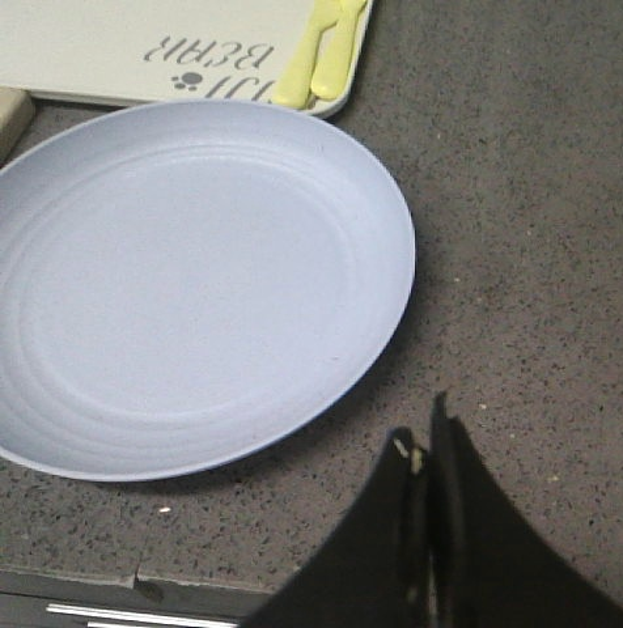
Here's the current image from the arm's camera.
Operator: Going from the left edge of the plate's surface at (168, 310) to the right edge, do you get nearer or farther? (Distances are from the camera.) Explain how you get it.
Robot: Normal (right, down, forward): [-0.11, -0.56, -0.82]
Result: Nearer
